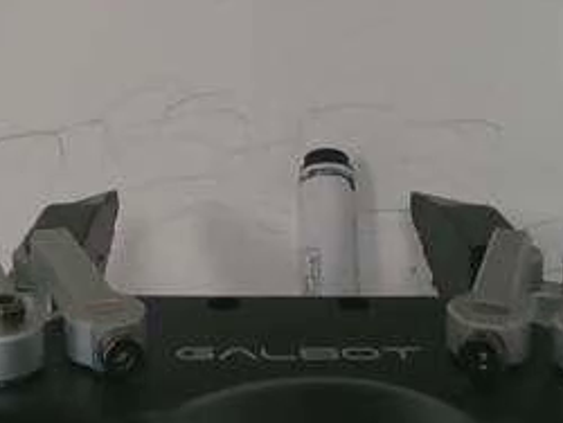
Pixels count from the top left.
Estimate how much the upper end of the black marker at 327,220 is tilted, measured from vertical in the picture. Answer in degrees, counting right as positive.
-3
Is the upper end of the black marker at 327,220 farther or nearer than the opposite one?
farther
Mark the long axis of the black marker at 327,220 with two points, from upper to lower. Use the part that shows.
323,147 and 332,296
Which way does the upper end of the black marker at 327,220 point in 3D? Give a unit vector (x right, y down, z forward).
[-0.03, -0.96, 0.28]
